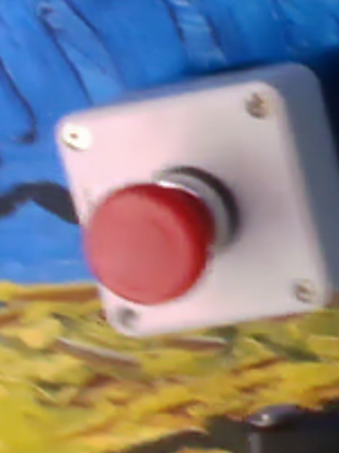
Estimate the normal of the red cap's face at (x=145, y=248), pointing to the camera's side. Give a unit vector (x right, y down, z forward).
x=-0.41, y=0.30, z=-0.86
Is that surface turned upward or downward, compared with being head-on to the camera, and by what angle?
20 degrees downward
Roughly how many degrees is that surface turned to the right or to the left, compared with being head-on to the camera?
27 degrees to the left
